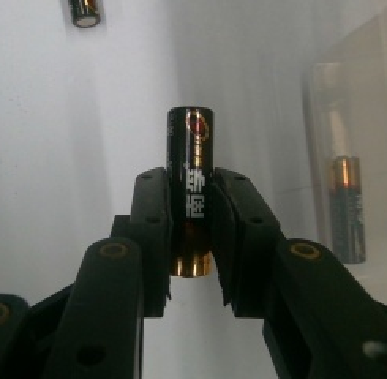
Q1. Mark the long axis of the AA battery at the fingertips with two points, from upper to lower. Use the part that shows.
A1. x=192, y=107 and x=190, y=277

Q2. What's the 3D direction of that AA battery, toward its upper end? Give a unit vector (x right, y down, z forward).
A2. [0.01, -1.00, -0.06]

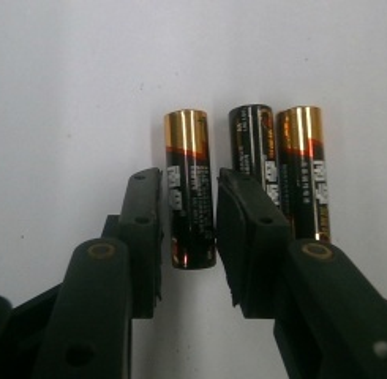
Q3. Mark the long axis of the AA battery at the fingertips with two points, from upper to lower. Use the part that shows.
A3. x=182, y=109 and x=196, y=268

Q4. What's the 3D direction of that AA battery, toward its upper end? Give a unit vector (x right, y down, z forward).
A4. [-0.09, -1.00, 0.03]

